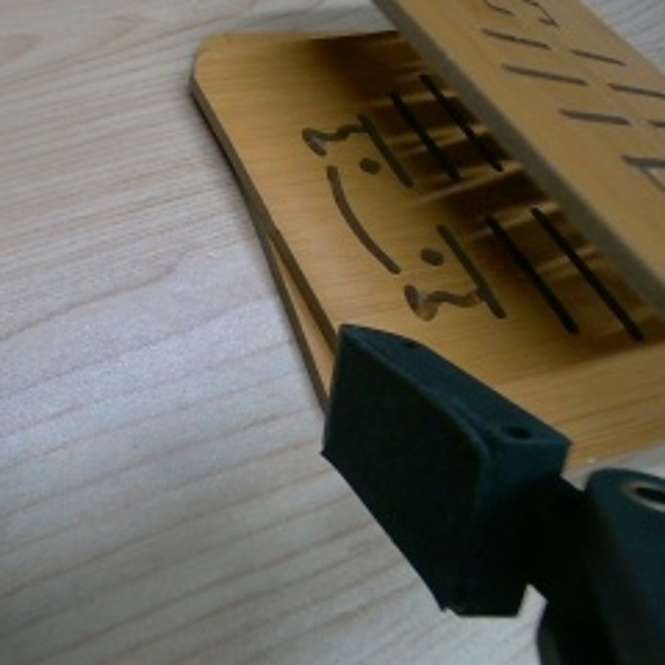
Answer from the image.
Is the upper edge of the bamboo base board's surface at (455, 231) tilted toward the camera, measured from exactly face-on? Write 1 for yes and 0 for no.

0

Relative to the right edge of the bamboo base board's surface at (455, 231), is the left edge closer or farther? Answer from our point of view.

Closer.

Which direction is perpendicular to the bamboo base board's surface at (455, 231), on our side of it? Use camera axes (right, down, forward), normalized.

[0.41, -0.49, -0.77]

